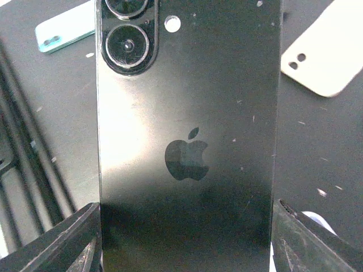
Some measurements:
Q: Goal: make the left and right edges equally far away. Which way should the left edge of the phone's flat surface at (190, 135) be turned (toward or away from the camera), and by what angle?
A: Turn it 4 degrees away from the camera.
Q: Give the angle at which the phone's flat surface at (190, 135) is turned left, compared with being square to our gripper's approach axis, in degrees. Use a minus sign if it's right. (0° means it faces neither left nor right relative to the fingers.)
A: -3
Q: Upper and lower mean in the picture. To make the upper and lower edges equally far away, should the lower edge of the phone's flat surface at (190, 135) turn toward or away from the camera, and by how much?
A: Turn it 5 degrees toward the camera.
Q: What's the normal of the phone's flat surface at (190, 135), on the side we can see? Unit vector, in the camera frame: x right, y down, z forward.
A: (0.03, 0.10, -0.99)
